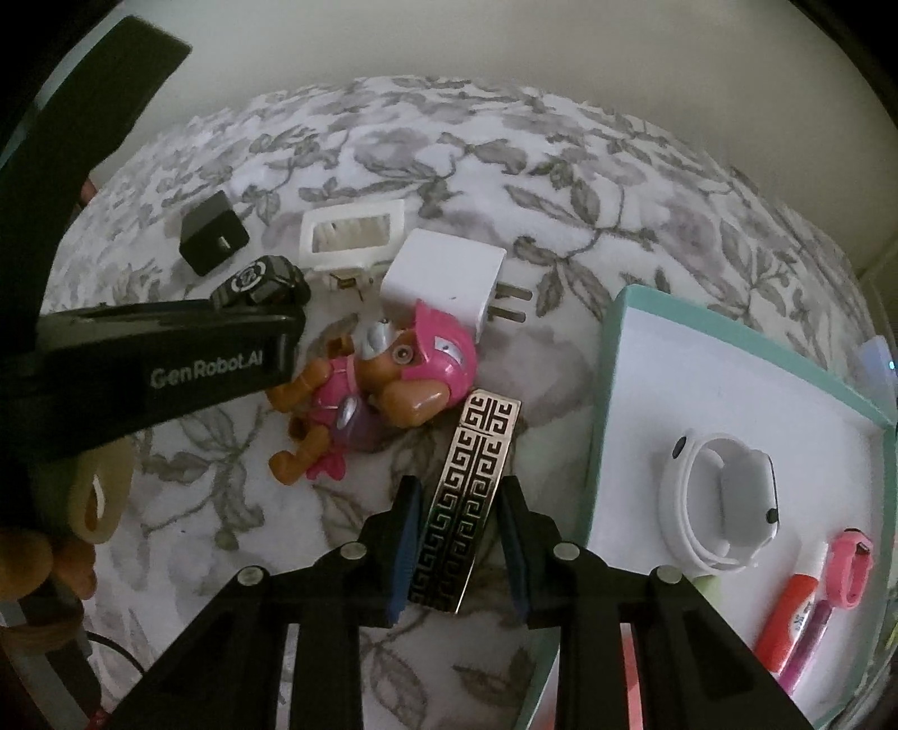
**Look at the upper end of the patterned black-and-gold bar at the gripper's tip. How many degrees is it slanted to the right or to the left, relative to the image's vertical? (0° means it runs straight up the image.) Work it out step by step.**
Ends: upper 494,393; lower 428,606
Result: 17° right.

